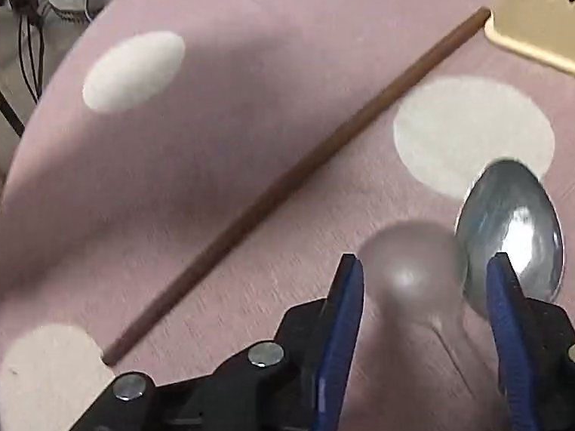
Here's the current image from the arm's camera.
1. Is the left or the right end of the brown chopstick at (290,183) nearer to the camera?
The left end.
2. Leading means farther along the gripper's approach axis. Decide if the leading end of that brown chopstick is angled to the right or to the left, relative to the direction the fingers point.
Right.
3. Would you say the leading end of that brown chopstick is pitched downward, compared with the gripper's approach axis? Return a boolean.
False
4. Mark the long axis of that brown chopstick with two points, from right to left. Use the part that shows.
(489,11) and (104,362)
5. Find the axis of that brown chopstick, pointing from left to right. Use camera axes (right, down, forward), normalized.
x=0.71, y=-0.66, z=0.24
